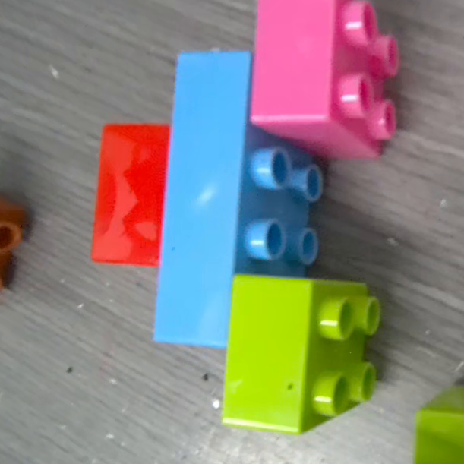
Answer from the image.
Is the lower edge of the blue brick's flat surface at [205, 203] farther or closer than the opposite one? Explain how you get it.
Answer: Normal (right, down, forward): x=-0.61, y=-0.12, z=-0.78
Result: Closer
